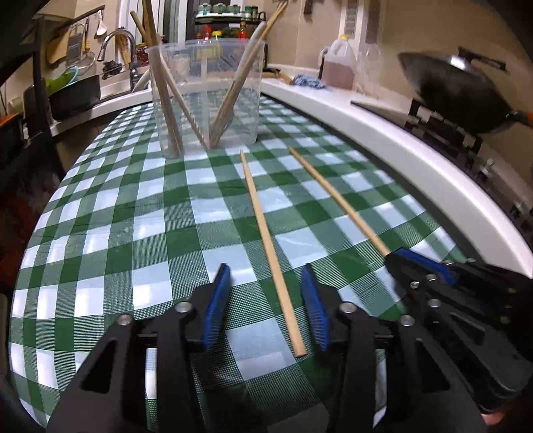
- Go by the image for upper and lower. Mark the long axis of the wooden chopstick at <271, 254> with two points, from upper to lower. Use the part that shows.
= <240, 150> and <302, 356>
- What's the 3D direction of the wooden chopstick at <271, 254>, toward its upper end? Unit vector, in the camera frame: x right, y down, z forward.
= [-0.22, -0.67, 0.71]
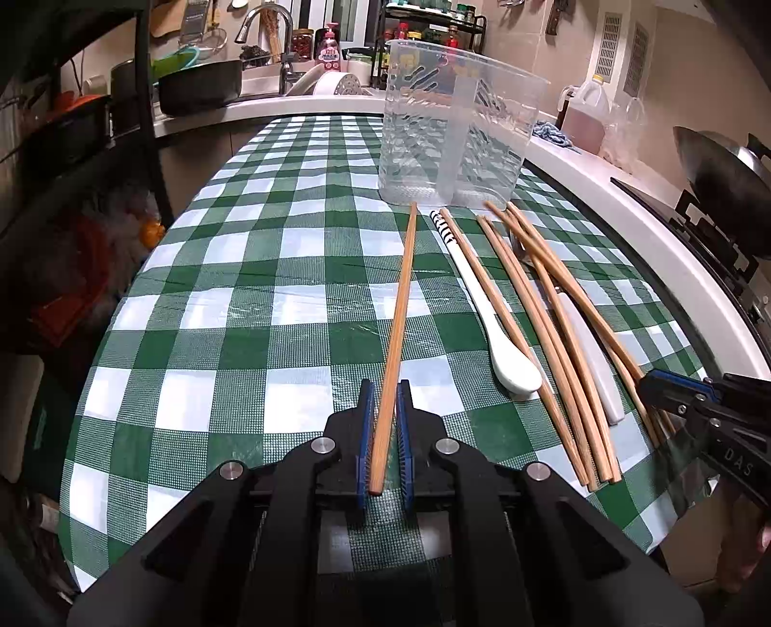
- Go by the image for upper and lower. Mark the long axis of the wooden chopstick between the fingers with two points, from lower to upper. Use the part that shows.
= <373, 494> and <414, 202>
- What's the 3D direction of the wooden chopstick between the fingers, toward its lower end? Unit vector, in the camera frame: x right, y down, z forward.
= [-0.13, 0.67, -0.73]
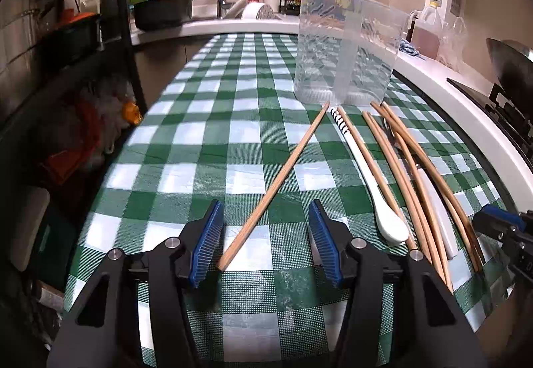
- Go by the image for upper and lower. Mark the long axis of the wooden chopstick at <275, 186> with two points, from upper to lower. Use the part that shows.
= <328, 101> and <218, 268>
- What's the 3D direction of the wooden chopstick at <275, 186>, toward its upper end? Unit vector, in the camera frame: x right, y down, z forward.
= [0.48, -0.68, 0.55]
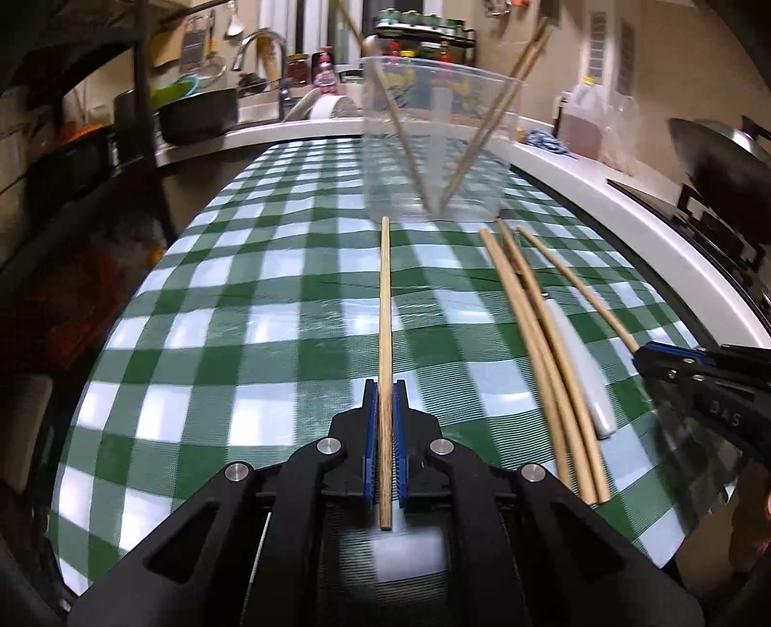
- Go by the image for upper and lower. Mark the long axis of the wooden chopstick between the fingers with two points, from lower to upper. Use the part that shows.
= <386, 530> and <384, 216>
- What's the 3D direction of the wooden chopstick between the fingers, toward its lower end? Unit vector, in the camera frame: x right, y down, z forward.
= [0.00, 0.66, -0.75]
